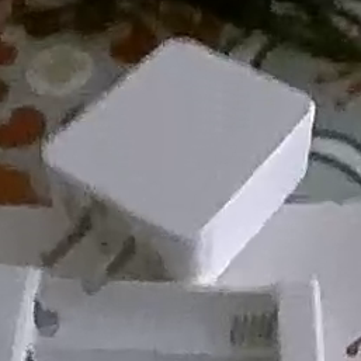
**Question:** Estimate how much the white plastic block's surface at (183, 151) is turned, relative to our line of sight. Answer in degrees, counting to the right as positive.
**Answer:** -1

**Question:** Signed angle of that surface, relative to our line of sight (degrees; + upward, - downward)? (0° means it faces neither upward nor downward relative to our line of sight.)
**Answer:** 43

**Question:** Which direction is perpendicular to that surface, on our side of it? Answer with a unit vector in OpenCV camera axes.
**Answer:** [-0.02, -0.66, -0.75]

